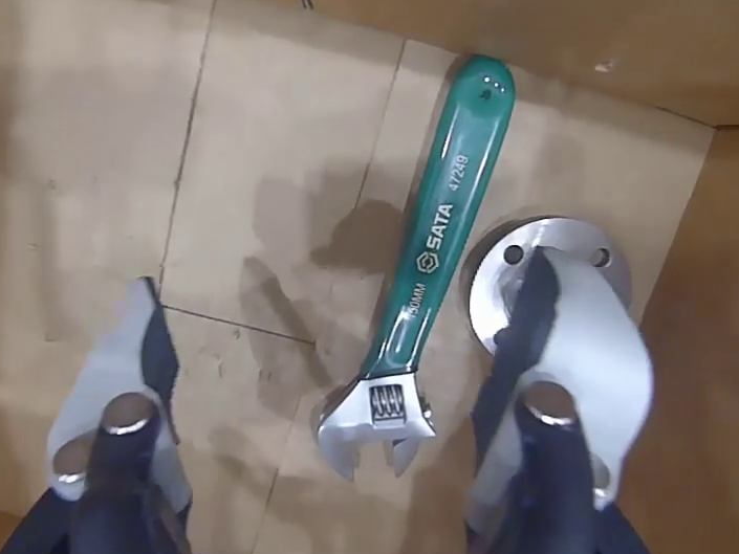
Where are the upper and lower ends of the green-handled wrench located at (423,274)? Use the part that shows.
(491,58) and (356,481)
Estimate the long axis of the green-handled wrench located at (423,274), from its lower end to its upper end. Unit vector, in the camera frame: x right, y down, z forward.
x=0.27, y=-0.93, z=-0.25
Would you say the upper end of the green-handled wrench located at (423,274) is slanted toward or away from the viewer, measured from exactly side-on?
Toward the viewer
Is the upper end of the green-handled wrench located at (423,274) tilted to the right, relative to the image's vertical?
Yep
